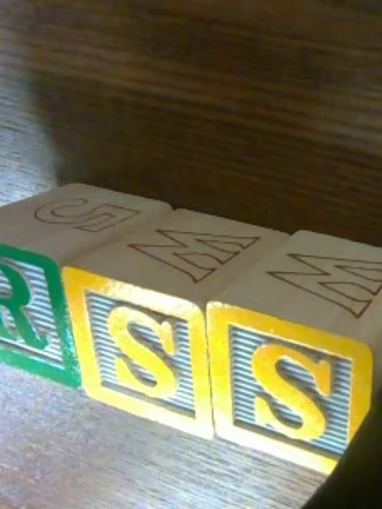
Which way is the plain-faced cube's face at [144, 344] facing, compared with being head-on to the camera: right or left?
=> Left.
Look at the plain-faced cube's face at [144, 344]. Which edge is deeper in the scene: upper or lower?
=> The lower edge.
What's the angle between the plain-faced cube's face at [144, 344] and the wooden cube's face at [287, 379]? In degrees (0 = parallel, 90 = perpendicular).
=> 1°.
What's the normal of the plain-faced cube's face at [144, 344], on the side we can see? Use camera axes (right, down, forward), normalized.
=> (-0.61, 0.39, -0.69)
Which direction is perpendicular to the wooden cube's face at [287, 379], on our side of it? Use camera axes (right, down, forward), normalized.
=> (-0.60, 0.39, -0.70)
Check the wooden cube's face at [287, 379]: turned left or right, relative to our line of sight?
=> Left.
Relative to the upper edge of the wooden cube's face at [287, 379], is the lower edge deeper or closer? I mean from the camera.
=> Deeper.
